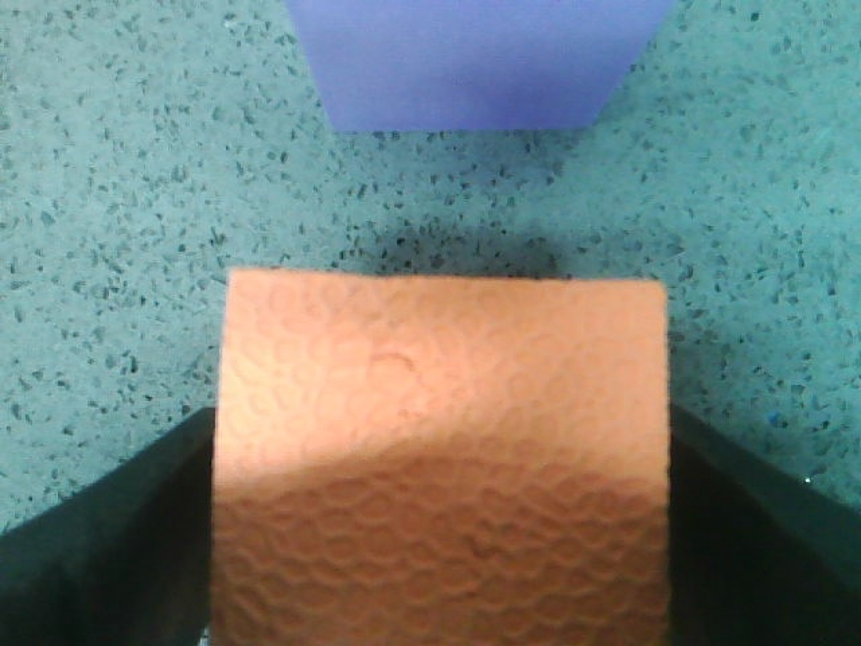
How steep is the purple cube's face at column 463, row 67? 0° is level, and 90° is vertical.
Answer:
89 degrees
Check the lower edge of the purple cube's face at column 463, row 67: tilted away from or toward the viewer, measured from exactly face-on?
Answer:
away from the viewer
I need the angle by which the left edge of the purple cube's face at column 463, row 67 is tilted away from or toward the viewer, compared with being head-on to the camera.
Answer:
4 degrees toward the viewer
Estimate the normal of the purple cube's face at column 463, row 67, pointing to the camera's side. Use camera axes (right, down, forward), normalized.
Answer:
[0.01, 1.00, -0.05]
